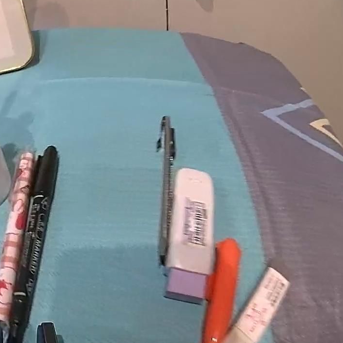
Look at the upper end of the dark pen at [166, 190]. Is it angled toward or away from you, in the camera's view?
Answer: away from me
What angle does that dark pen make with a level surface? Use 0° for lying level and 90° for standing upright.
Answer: 1 degree
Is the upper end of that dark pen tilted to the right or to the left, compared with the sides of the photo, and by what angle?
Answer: 2 degrees to the right
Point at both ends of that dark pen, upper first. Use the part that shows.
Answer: [166, 115] and [161, 265]
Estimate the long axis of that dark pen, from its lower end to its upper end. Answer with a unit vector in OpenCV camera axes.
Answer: (0.02, -0.70, 0.71)
